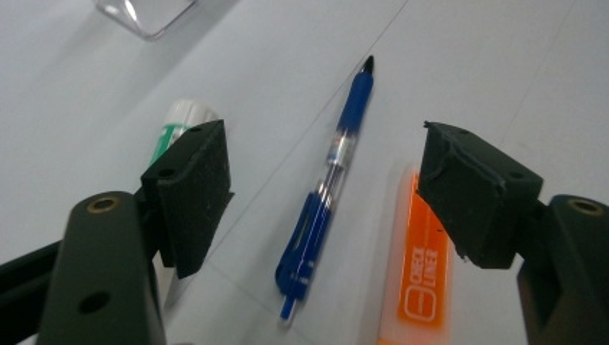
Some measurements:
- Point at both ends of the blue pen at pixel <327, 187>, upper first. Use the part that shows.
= <373, 57> and <279, 319>
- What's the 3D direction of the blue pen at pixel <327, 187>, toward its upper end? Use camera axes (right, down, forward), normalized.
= [0.35, -0.88, 0.32]
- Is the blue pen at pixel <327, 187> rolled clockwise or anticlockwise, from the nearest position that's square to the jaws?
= Clockwise
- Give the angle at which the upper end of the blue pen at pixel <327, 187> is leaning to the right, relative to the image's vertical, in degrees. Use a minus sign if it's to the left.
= 20
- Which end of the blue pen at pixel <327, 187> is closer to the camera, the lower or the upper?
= The lower end
